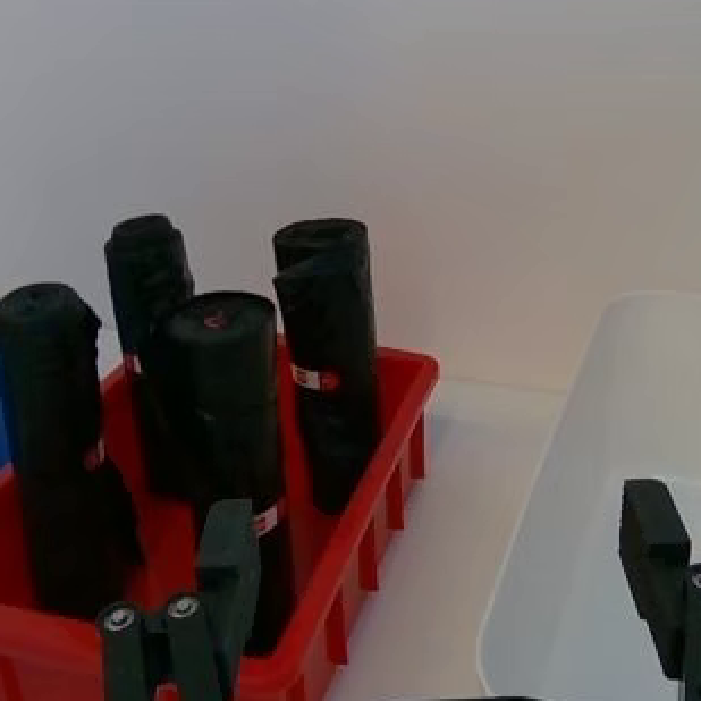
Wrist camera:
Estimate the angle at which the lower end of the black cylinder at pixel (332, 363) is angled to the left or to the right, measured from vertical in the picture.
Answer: to the right by 5 degrees
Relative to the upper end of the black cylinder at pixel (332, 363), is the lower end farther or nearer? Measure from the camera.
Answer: farther
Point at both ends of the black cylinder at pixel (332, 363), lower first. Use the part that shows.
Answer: (346, 512) and (319, 219)
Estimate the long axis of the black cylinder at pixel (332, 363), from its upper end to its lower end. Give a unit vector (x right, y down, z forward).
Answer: x=0.08, y=0.88, z=0.48
